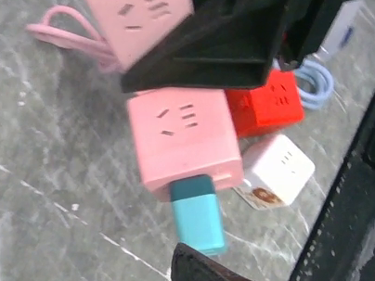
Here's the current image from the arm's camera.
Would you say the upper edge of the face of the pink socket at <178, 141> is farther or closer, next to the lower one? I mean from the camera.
farther
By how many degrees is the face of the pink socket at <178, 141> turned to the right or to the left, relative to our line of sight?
8° left
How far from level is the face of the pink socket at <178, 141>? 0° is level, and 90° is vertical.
34°
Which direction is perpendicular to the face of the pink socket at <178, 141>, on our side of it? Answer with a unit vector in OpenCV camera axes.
[-0.11, -0.31, -0.95]
